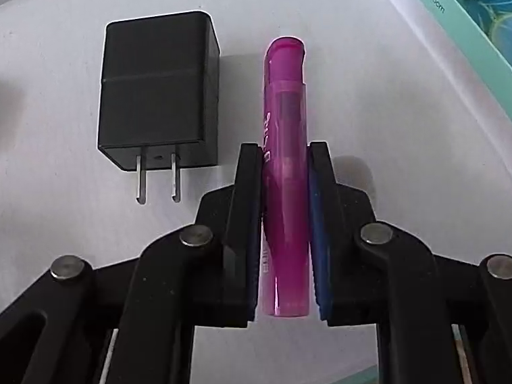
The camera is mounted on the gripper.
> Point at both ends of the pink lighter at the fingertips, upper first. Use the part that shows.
(282, 37) and (287, 316)
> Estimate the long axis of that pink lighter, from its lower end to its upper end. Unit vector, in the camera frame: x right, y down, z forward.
x=0.01, y=-0.98, z=0.22
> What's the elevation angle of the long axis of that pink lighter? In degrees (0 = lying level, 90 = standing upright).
4 degrees.
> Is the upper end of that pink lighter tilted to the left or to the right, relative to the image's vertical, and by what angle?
1 degree left.
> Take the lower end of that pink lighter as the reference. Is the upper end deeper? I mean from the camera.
Yes.
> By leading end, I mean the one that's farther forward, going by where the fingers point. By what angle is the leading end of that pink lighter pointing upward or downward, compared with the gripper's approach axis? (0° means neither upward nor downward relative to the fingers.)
43 degrees up.
